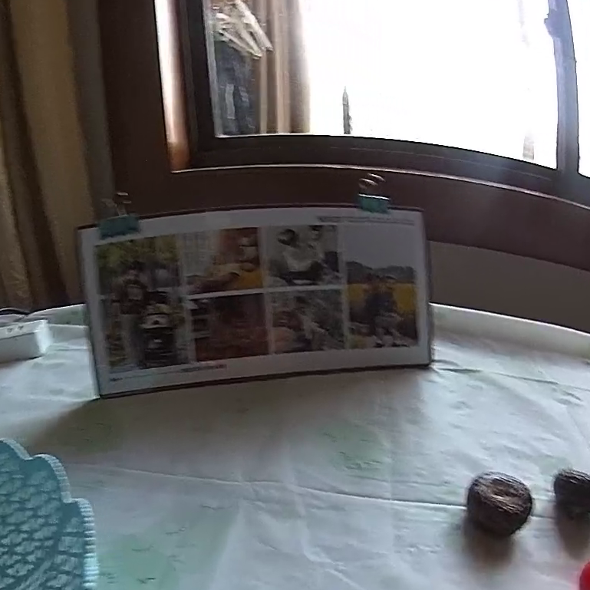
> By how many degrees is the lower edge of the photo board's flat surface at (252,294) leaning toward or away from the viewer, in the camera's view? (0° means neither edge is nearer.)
Toward by 2 deg.
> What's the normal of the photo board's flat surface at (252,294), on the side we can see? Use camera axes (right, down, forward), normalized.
(0.23, -0.03, -0.97)
